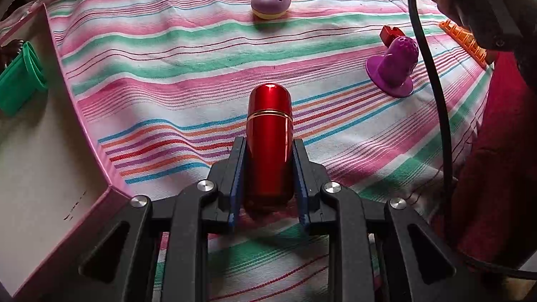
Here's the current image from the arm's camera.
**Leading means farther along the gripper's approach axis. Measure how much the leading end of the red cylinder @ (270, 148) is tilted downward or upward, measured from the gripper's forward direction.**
Up by 39 degrees.

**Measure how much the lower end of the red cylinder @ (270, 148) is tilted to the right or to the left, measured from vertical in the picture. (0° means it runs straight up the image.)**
Left by 2 degrees.

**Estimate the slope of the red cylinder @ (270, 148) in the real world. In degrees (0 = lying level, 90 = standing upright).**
6 degrees.

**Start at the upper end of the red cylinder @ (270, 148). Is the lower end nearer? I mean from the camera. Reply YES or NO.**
YES

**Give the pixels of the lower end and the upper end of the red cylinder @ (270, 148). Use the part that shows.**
(267, 213) and (271, 82)

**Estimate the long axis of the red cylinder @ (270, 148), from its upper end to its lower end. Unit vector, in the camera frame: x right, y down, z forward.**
(-0.03, 0.95, -0.32)

